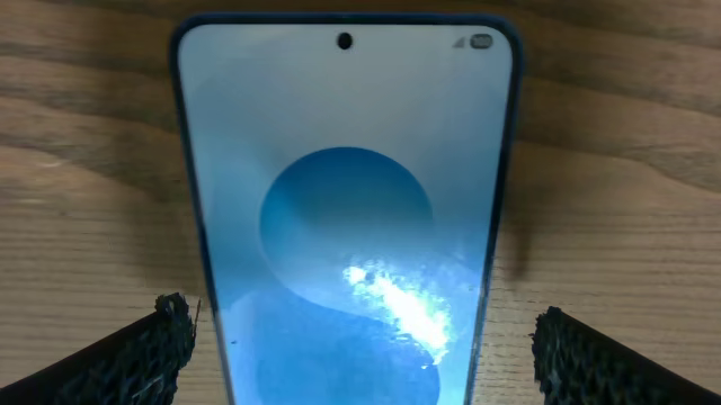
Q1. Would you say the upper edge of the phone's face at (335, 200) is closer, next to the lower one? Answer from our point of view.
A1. Yep.

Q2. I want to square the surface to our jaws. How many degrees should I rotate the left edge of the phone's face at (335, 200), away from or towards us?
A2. Turn it 2 degrees away from us.

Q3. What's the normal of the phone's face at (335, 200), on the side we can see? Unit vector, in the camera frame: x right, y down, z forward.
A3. (0.02, 0.31, -0.95)

